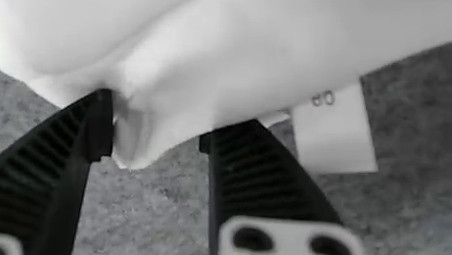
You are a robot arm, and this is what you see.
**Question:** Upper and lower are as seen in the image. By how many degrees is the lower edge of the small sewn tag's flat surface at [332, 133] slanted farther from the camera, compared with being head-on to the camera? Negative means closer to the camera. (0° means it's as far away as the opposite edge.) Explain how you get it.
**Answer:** Normal (right, down, forward): (0.01, 0.11, -0.99)
Result: 7

